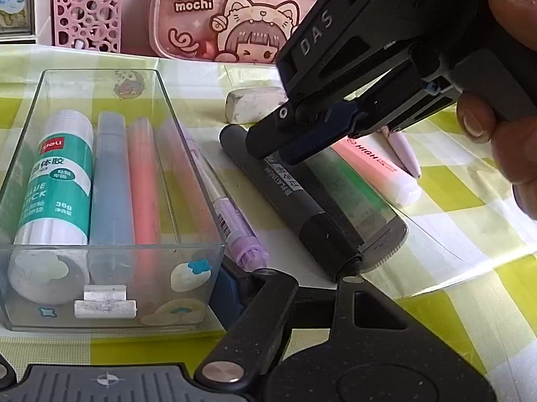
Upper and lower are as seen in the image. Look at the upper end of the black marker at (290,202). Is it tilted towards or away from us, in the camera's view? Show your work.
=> Ends: upper (219,132); lower (356,274)
Axis, lower to upper (right, down, forward): x=-0.55, y=-0.58, z=0.60
Result: away
